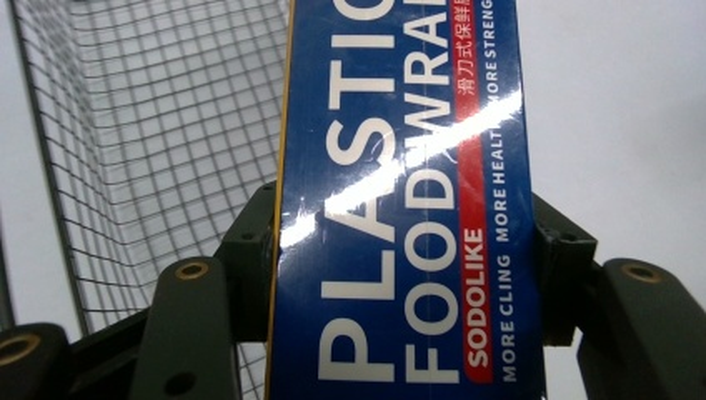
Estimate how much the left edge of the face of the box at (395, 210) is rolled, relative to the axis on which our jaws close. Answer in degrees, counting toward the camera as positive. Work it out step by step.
Normal (right, down, forward): x=-0.02, y=-0.23, z=-0.97
Line between the fingertips: x=1.00, y=0.00, z=0.00
Result: -1

